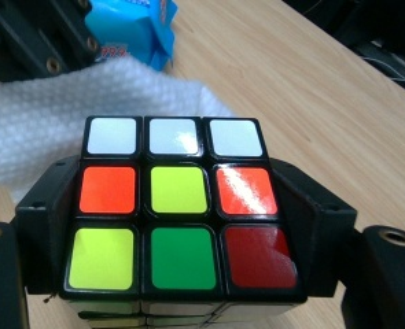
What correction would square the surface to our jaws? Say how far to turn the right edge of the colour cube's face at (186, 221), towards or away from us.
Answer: turn it away from us by 1 deg
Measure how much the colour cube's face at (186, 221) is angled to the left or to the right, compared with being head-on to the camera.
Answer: right by 8 deg
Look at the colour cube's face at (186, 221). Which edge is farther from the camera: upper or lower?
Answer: upper
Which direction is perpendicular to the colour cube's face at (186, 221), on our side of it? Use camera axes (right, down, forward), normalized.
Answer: x=0.16, y=-0.58, z=-0.80
